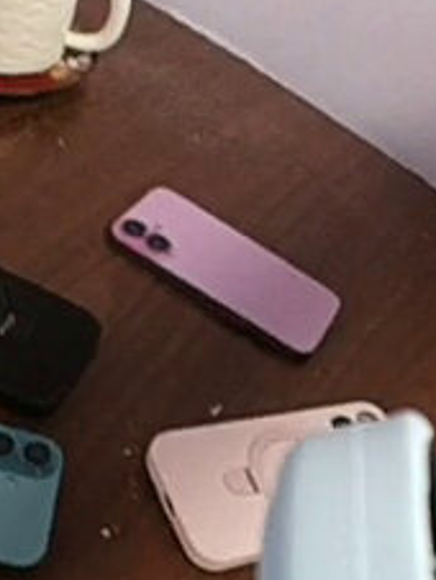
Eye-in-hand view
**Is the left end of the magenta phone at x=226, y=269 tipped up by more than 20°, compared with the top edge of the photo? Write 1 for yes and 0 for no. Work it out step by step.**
Ends: left x=125, y=206; right x=327, y=332
Result: 1

